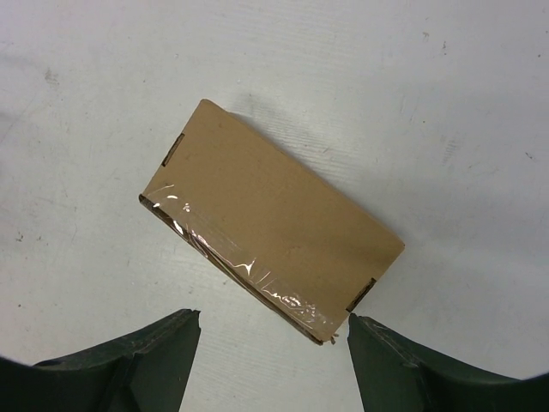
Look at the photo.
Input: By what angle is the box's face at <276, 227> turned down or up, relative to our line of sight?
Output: down by 6 deg
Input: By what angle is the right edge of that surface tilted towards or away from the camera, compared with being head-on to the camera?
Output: towards the camera by 10 deg
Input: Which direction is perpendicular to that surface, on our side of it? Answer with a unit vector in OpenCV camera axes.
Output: [-0.17, 0.04, -0.98]
